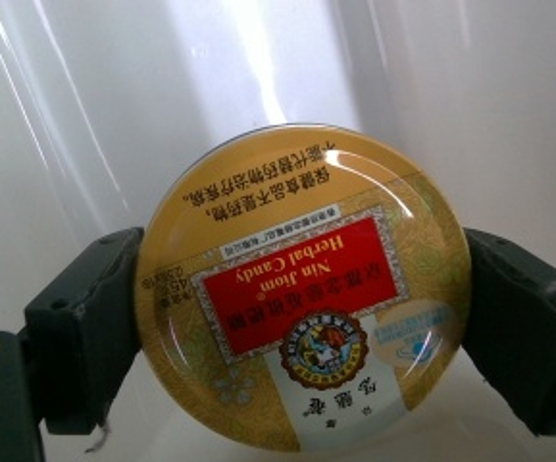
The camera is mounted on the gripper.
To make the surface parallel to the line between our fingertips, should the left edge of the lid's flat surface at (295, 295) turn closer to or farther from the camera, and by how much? turn it farther from the camera by 2°
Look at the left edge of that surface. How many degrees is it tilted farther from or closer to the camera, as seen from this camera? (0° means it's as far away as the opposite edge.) closer to the camera by 7°
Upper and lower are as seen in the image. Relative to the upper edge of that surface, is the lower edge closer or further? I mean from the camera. further
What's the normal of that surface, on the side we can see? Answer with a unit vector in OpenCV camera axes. (0.08, 0.21, -0.98)
